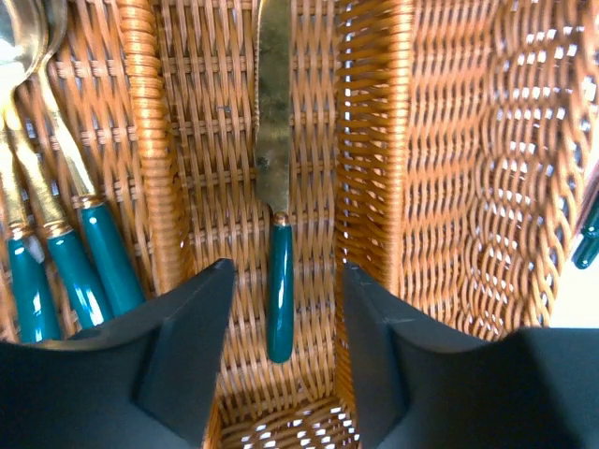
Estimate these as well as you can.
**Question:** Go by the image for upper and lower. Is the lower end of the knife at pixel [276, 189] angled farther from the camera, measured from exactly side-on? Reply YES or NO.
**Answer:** YES

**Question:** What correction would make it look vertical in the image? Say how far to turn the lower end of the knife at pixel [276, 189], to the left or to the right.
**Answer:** Turn it 2 degrees left

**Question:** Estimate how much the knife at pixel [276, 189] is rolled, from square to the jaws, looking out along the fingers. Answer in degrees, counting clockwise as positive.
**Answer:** -2

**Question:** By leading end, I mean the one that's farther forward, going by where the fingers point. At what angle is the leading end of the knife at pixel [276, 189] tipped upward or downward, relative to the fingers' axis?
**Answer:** 53 degrees up

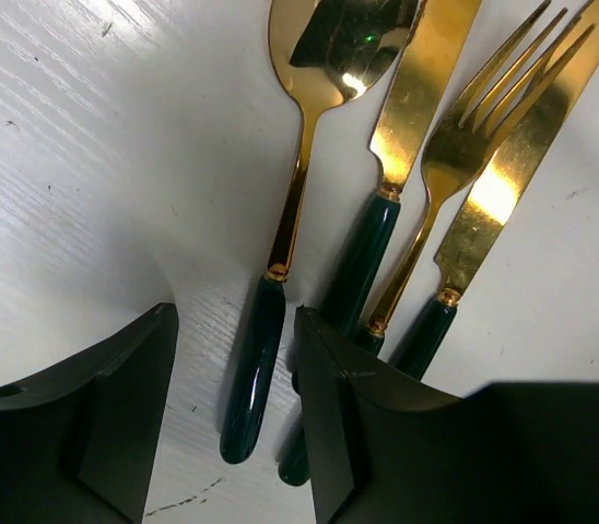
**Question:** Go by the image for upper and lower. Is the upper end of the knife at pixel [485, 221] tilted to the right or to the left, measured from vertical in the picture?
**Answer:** Right

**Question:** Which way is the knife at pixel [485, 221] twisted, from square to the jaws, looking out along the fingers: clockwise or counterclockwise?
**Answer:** CW

